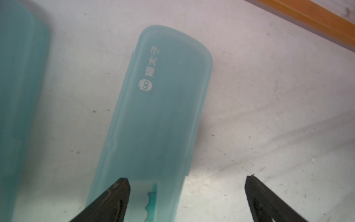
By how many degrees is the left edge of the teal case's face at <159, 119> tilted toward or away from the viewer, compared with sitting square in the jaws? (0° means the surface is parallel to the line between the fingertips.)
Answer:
toward by 16°
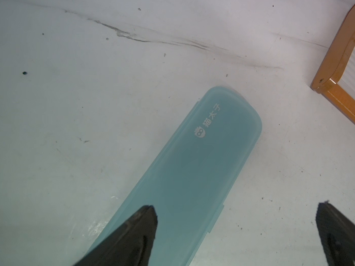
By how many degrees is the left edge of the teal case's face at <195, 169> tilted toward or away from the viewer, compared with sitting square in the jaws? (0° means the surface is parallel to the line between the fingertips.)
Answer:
toward by 17°
